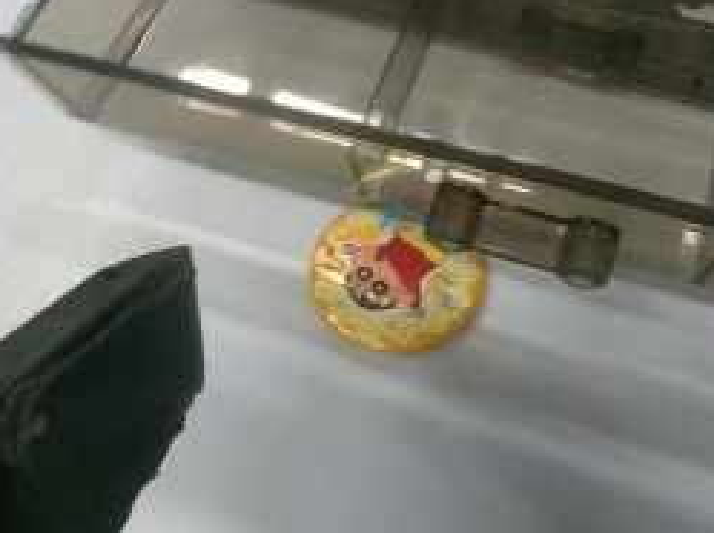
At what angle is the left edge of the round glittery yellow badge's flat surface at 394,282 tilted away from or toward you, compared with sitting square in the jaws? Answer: 0°
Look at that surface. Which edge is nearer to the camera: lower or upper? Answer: lower
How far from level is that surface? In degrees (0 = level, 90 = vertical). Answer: 2°
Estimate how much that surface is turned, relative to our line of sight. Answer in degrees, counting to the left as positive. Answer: 4
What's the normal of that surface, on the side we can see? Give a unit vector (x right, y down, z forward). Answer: (-0.11, -0.40, -0.91)
